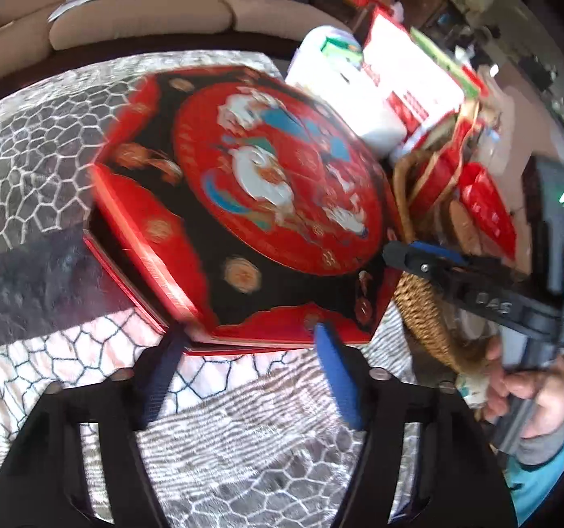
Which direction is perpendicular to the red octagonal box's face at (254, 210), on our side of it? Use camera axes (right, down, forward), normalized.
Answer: (0.54, -0.32, -0.78)
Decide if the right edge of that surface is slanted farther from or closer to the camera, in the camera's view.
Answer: Farther.
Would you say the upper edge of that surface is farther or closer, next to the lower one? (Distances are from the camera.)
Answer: Farther.
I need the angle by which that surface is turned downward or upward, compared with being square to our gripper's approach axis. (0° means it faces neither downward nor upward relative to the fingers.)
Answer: Up by 36 deg.
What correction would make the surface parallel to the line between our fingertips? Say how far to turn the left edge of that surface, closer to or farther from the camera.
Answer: Turn it farther from the camera by 25 deg.
